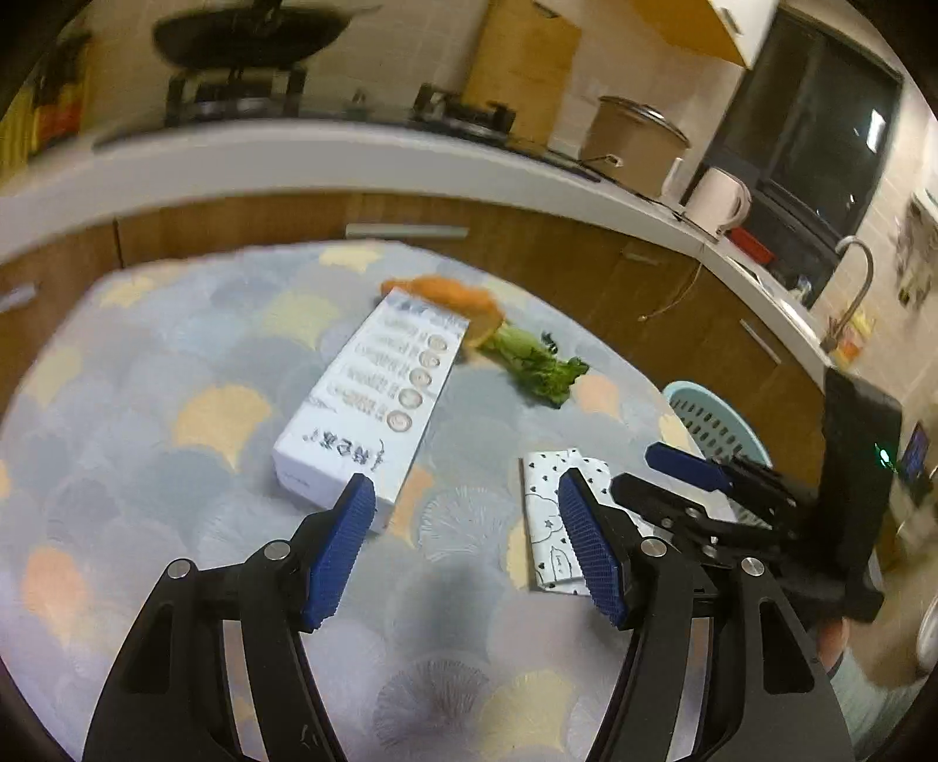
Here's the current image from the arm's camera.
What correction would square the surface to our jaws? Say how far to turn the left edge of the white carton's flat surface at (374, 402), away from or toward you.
turn it away from me by 18 degrees

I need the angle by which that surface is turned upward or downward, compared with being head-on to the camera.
up by 39 degrees

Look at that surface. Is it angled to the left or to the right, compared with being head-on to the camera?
right

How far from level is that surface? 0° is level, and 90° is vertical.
2 degrees

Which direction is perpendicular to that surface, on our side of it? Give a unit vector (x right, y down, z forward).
(0.33, -0.66, -0.67)

